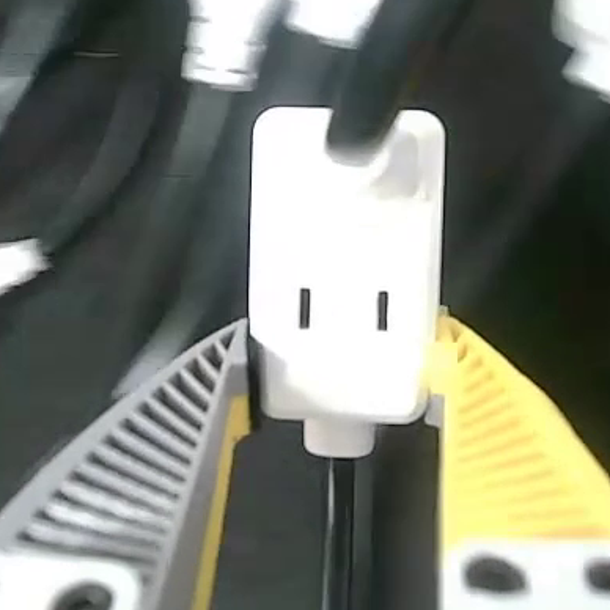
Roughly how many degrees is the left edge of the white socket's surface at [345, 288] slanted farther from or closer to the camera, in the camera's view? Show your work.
Normal (right, down, forward): [-0.14, 0.16, -0.98]
Result: Farther from the camera by 5 deg
